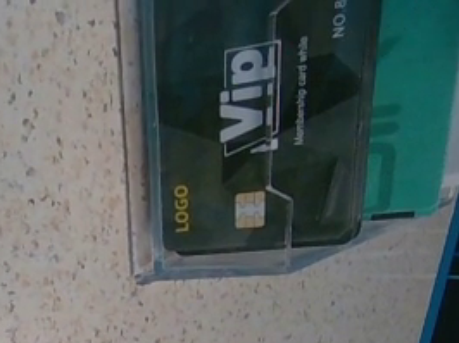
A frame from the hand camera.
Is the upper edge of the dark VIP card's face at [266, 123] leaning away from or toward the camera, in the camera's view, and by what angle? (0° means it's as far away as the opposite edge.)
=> 3 degrees away
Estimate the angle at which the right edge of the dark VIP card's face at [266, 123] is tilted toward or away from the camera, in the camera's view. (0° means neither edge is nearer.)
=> 0 degrees
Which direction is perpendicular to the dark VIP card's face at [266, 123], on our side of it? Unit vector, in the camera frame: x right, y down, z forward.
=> (-0.04, 0.00, -1.00)
